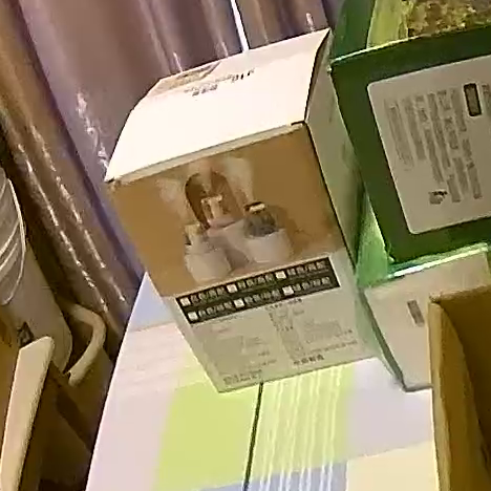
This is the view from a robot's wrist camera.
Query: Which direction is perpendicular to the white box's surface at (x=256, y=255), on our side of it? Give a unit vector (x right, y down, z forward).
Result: (-0.15, 0.61, -0.78)
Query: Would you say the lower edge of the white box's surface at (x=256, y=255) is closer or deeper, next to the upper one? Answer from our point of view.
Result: Deeper.
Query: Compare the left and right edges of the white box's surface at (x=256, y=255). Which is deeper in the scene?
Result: The left edge.
